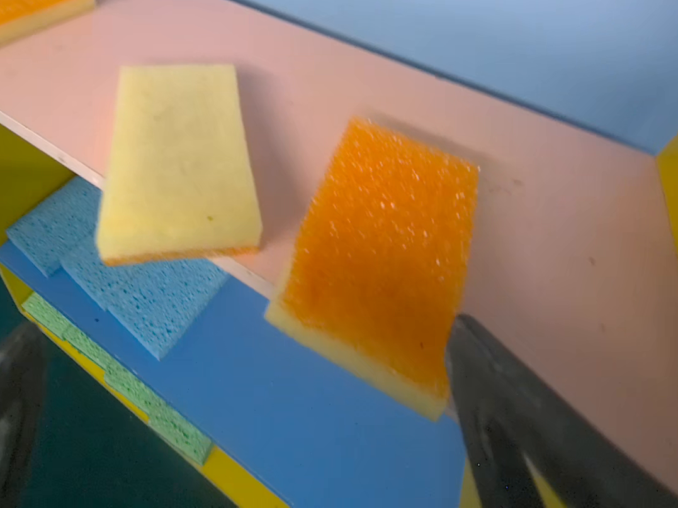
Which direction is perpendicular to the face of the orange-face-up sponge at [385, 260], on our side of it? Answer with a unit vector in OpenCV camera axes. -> [0.16, -0.52, -0.84]
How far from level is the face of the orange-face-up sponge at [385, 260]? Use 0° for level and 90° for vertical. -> 4°
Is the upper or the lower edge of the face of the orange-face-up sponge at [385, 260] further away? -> the upper edge
